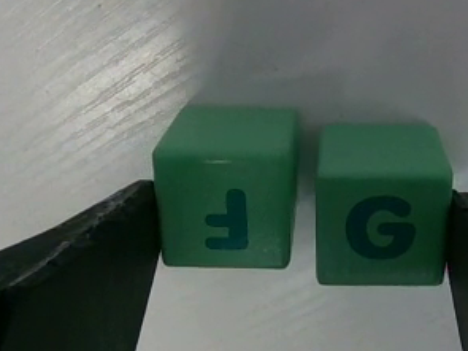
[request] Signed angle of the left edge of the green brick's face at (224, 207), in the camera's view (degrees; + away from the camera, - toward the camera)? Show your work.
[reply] Normal (right, down, forward): x=-0.11, y=0.42, z=-0.90
Result: 8
